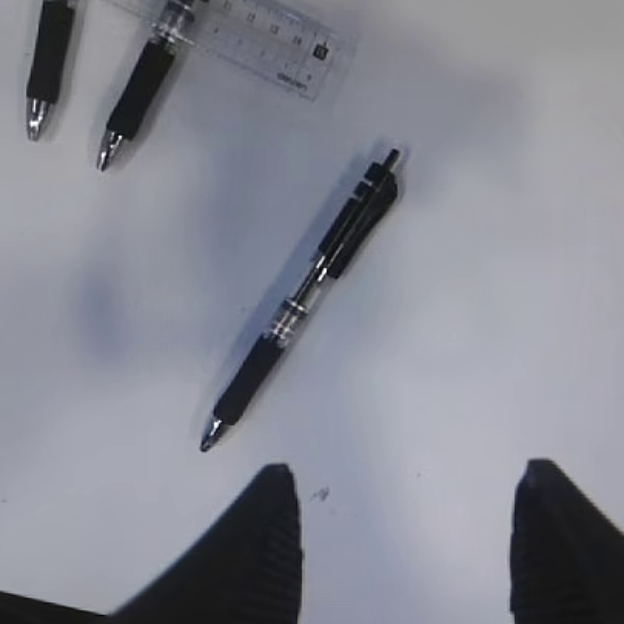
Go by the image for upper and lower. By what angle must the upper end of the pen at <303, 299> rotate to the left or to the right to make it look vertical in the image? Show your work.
Ends: upper <402, 154>; lower <200, 449>
Result: turn it to the left by 35 deg

